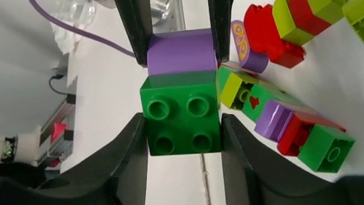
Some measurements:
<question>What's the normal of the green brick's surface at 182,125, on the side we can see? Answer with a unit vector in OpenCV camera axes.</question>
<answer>[-0.06, 0.29, -0.95]</answer>
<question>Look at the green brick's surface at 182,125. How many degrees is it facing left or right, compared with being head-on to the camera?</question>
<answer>left by 4 deg</answer>
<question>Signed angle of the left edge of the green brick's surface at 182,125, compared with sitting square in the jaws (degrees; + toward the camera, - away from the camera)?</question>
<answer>-2</answer>
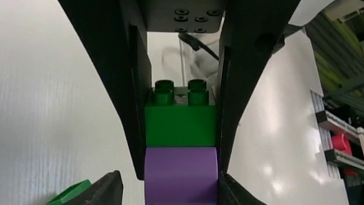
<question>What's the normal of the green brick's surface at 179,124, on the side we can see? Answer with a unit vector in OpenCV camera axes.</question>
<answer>[-0.03, 0.27, -0.96]</answer>
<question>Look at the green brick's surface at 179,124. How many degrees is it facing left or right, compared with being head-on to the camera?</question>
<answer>left by 2 deg</answer>
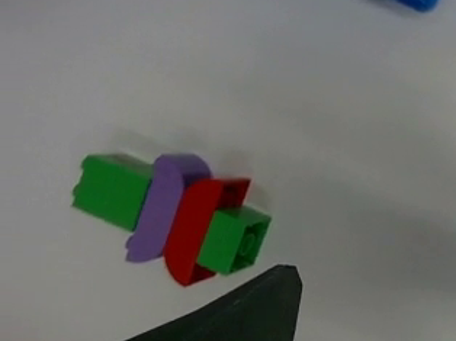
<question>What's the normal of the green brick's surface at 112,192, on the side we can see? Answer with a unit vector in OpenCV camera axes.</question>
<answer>[-0.48, 0.02, -0.88]</answer>
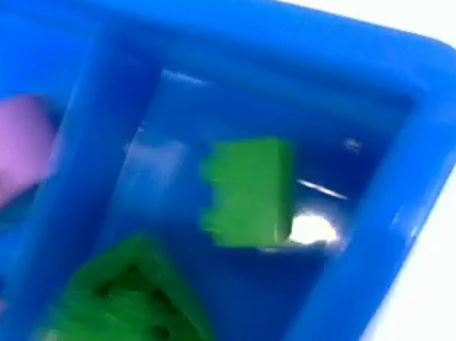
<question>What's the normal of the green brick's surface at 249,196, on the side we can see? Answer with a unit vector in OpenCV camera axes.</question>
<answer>[-0.14, -0.05, -0.99]</answer>
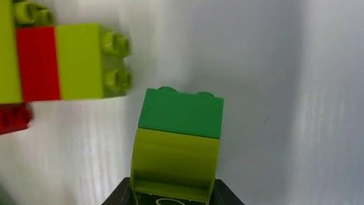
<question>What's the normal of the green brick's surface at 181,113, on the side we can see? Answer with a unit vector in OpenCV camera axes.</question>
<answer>[0.04, -0.56, -0.83]</answer>
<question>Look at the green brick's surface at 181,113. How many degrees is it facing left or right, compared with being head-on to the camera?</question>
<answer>right by 2 deg</answer>
